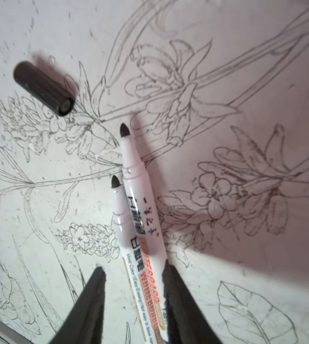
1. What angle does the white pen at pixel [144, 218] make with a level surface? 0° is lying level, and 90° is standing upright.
0°
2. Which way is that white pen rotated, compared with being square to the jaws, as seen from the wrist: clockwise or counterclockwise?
counterclockwise
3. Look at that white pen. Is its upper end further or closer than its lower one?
closer
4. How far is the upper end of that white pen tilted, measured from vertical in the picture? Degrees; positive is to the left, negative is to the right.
11
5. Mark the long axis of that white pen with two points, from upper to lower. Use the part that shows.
[125, 123] and [168, 341]
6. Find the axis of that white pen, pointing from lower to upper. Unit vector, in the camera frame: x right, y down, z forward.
[-0.17, -0.95, -0.27]
